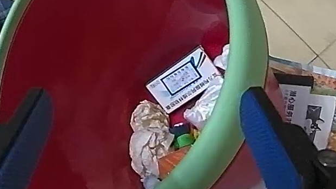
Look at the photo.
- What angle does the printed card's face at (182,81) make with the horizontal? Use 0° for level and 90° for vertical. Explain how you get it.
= Normal (right, down, forward): x=-0.10, y=0.33, z=-0.94
Up: x=-0.39, y=-0.37, z=-0.84
Result: 45°.
